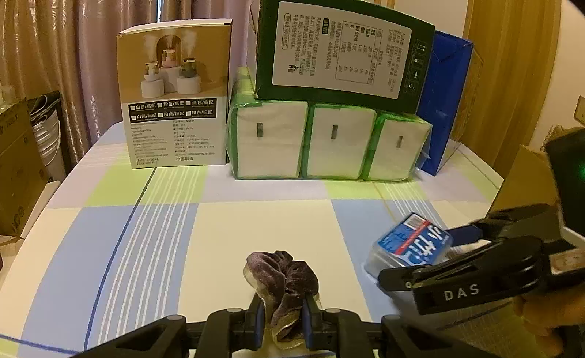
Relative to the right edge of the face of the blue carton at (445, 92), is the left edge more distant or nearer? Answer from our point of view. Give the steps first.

Normal (right, down, forward): [-0.62, 0.35, -0.70]
Result: more distant

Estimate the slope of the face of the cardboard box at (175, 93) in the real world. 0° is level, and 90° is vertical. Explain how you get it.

Normal (right, down, forward): [0.17, 0.52, -0.84]
Up: [0.12, -0.84, -0.53]
Result: 88°

